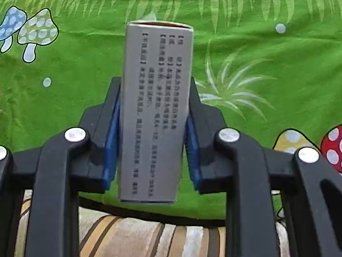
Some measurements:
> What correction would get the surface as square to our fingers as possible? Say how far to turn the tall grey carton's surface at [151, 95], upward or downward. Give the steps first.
Normal (right, down, forward): [0.09, 0.33, -0.94]
Fingers: [-0.06, -0.63, 0.77]
Result: turn it down by 20°
